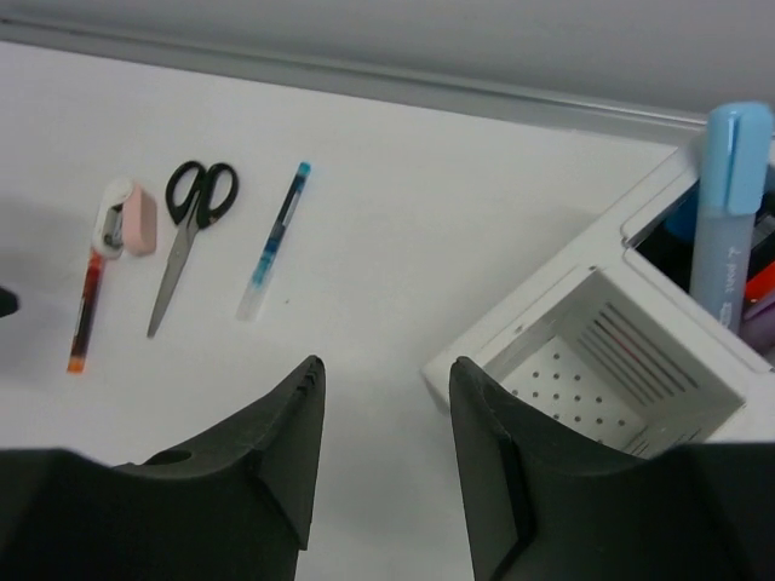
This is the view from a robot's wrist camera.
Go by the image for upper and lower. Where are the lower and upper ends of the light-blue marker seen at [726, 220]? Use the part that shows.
[717, 330] and [735, 103]
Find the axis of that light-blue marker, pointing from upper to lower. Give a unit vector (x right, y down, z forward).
x=0.14, y=0.95, z=0.29
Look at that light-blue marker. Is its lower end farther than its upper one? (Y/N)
Y
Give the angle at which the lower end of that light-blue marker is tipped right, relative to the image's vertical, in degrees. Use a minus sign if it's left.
-5
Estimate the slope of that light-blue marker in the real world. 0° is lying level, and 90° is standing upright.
39 deg.
